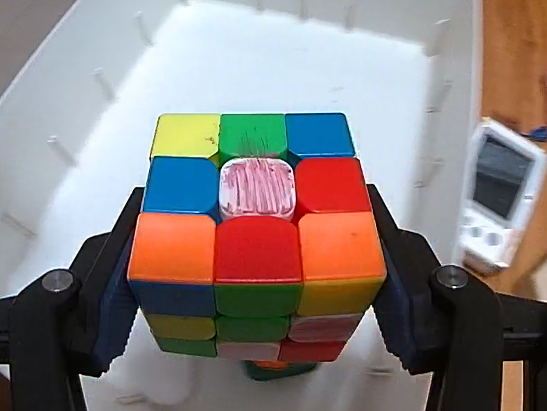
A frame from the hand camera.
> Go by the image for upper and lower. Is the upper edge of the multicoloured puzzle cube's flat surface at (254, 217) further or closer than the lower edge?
Further.
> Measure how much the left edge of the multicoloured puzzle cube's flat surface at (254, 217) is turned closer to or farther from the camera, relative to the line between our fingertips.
0 deg.
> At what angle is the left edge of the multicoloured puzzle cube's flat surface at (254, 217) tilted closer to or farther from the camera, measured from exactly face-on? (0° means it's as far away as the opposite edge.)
0 deg.
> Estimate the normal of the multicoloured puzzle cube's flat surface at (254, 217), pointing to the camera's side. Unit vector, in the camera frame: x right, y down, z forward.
x=0.03, y=-0.56, z=-0.83
